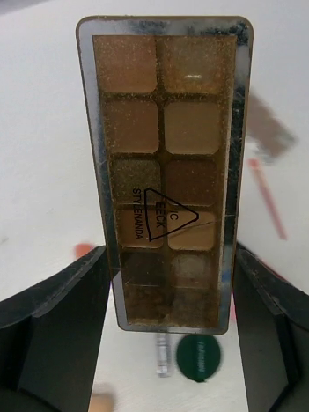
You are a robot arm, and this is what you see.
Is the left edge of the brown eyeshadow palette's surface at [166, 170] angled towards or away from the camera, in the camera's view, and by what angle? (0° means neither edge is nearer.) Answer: Away from the camera by 5 degrees.
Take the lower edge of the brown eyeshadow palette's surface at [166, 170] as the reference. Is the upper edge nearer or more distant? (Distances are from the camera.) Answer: Nearer.
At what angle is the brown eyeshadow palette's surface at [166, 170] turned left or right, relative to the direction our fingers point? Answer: Left by 2 degrees.
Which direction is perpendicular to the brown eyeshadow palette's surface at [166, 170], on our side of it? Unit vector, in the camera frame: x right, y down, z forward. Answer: x=-0.12, y=0.46, z=-0.88
